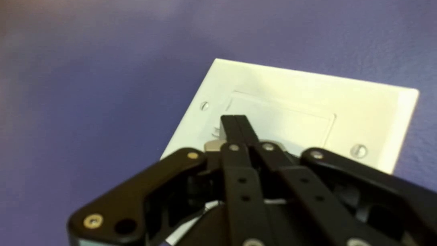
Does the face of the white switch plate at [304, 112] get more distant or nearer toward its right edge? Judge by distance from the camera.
Nearer

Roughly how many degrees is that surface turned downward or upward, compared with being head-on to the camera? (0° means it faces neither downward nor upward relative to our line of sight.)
28 deg upward

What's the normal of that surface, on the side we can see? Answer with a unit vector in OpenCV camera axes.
x=-0.44, y=-0.43, z=-0.79

